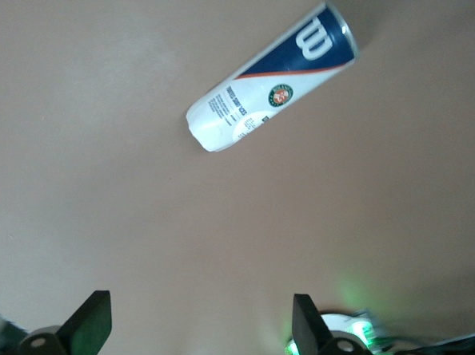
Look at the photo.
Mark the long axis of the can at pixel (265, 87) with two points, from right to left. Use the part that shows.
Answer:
(348, 28) and (195, 137)
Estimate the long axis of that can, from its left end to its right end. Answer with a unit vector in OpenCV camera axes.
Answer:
[0.81, -0.50, -0.31]
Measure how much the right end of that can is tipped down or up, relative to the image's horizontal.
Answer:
35° up
